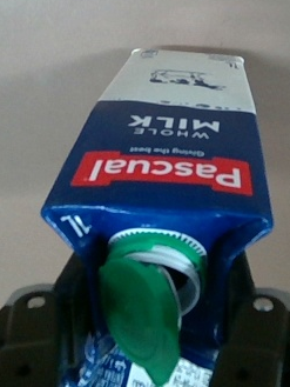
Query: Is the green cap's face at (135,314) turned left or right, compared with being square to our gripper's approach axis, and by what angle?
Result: left by 32 degrees
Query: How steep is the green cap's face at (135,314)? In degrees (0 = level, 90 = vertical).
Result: 30 degrees
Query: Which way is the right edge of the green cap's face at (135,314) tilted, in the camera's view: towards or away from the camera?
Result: towards the camera
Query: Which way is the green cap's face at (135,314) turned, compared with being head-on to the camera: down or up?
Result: down
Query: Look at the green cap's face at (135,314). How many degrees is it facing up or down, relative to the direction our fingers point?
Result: down by 9 degrees
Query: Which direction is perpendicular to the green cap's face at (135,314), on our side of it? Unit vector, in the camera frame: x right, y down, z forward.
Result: (-0.60, 0.36, -0.72)
